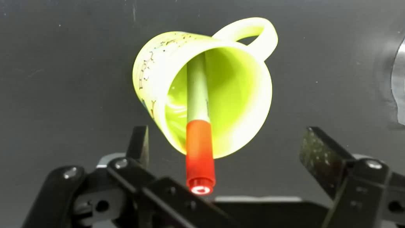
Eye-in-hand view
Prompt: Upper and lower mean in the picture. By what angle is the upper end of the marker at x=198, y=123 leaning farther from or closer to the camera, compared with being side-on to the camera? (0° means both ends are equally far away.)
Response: Farther by 41 degrees.

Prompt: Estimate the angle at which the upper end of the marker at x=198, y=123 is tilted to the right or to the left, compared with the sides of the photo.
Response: Left by 2 degrees.

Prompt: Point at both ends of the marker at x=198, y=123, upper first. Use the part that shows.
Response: x=195, y=53 and x=201, y=194

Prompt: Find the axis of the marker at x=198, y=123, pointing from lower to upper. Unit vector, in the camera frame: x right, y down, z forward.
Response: x=-0.04, y=-0.76, z=0.64

